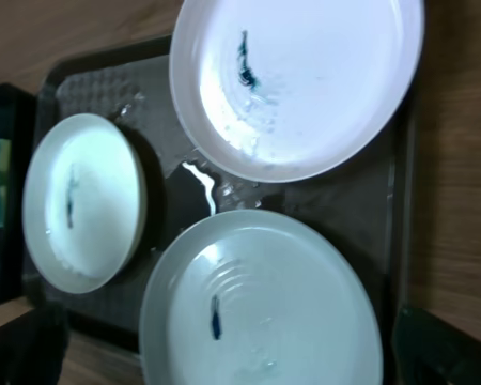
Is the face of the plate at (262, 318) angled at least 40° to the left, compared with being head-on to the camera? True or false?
False.
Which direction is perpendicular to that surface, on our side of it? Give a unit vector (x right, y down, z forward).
[-0.44, -0.08, -0.89]
